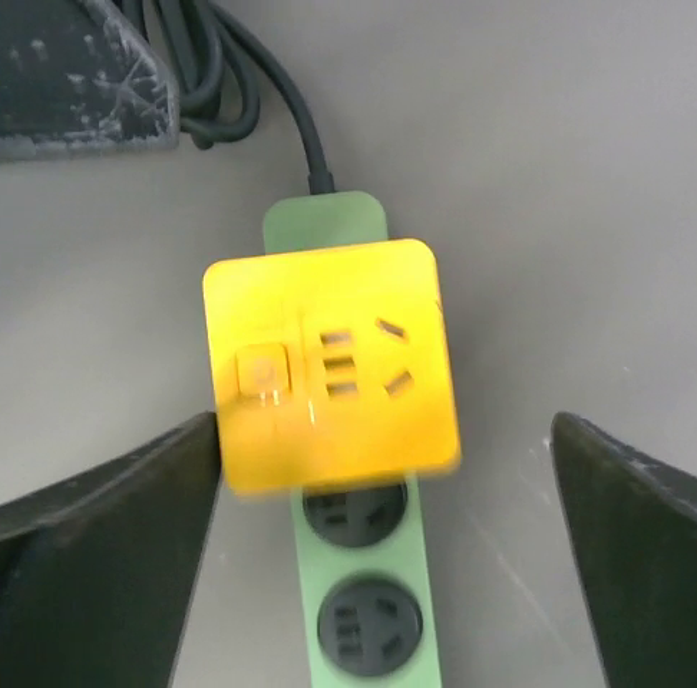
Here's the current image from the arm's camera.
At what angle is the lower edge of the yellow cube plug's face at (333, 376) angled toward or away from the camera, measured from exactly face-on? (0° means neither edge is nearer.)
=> toward the camera by 2°
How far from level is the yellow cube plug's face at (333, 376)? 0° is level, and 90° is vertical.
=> 2°
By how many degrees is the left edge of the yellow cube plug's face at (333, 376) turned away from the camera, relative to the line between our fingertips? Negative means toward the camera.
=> -2
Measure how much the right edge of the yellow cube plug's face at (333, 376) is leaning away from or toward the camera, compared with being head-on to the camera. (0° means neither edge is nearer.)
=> toward the camera by 4°
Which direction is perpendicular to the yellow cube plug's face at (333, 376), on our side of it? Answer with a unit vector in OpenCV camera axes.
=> (-0.05, -0.09, -1.00)
